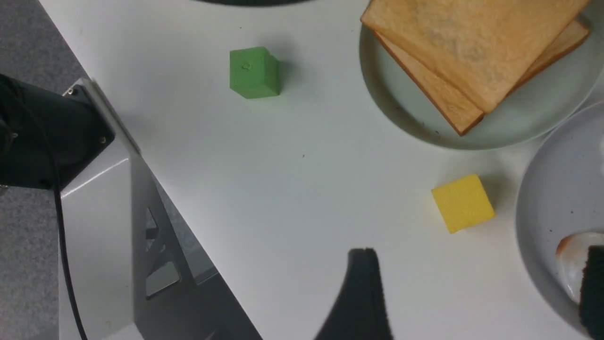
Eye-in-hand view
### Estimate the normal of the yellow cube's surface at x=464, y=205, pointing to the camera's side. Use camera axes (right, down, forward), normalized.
[-0.33, -0.11, -0.94]

